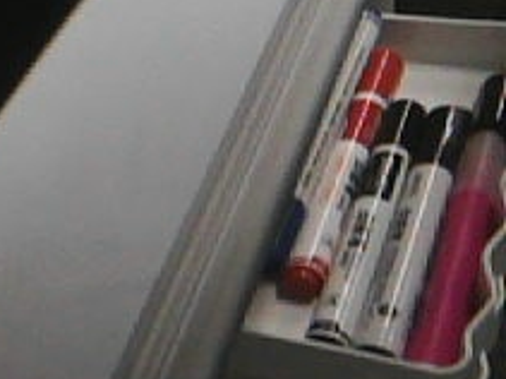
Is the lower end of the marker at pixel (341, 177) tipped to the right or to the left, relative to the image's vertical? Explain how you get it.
Ends: lower (295, 300); upper (389, 48)
Result: Left.
